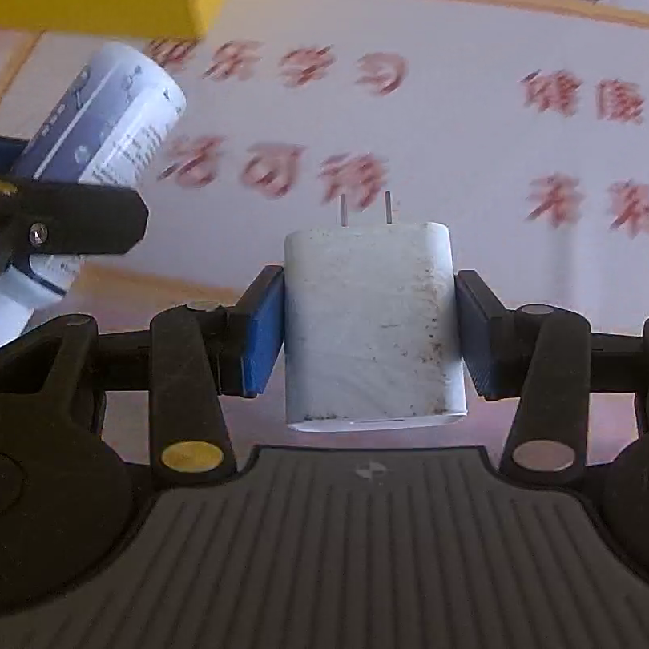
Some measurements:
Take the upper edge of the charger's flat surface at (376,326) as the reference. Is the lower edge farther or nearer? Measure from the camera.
Nearer.
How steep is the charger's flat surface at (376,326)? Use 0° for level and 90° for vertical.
7°.
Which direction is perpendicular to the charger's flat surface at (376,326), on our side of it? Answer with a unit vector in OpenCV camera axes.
(-0.09, -0.22, -0.97)
